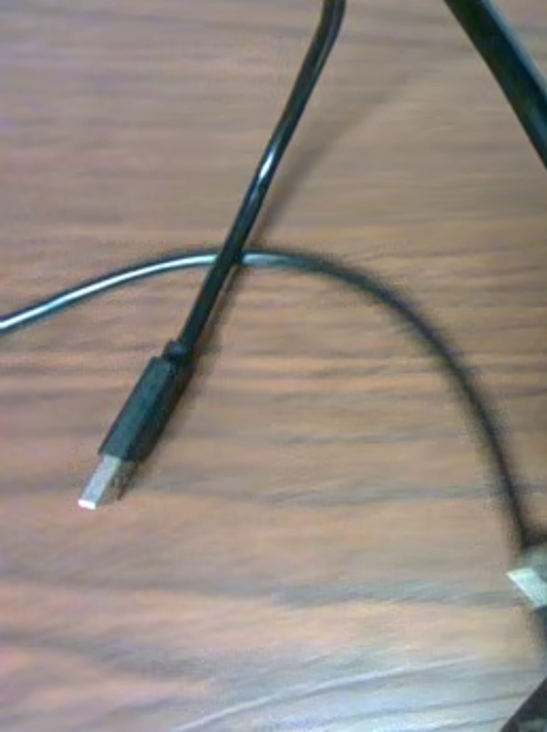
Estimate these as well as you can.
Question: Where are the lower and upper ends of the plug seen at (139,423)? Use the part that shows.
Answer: (93,508) and (182,344)

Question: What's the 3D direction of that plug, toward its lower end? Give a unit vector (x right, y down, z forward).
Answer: x=-0.40, y=0.92, z=0.00

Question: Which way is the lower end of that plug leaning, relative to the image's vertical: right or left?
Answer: left

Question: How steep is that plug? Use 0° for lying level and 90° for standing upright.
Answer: 4°

